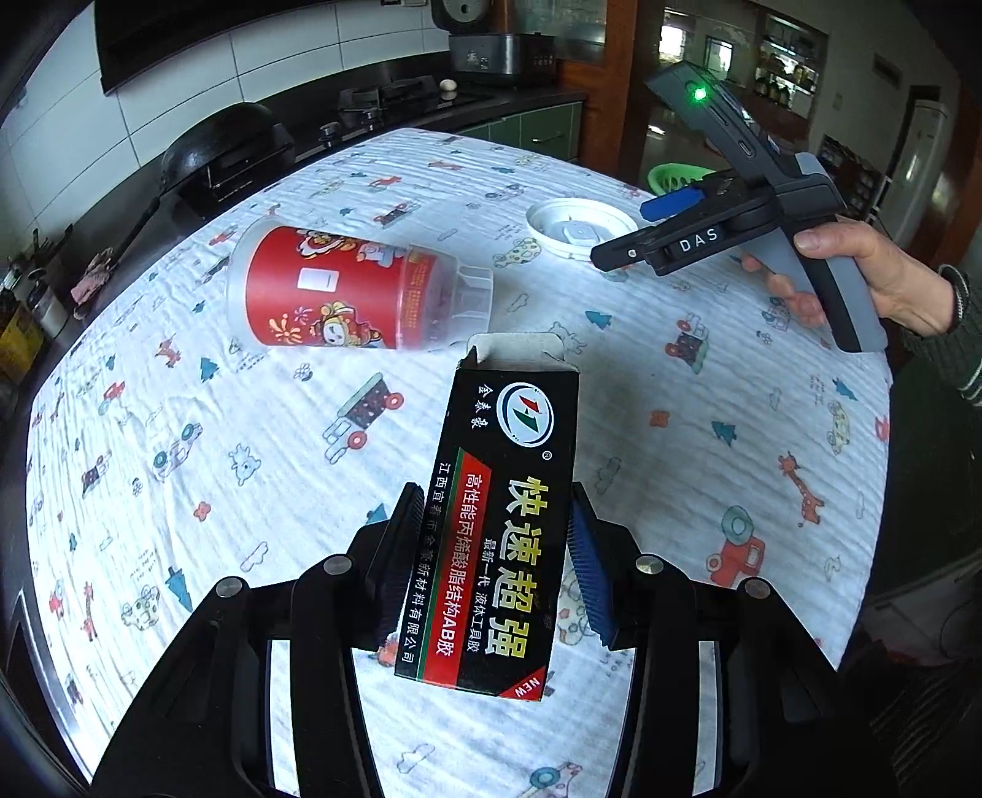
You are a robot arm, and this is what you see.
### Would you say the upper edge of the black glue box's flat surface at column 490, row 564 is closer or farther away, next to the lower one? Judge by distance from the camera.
Farther away

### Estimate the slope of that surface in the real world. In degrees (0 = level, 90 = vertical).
2°

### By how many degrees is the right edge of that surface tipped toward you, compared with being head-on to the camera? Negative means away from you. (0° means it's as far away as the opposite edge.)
2

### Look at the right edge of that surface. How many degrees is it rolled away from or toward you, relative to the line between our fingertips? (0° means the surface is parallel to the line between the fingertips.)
Toward me by 2°

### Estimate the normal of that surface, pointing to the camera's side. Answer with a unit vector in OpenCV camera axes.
(-0.02, -0.58, -0.82)

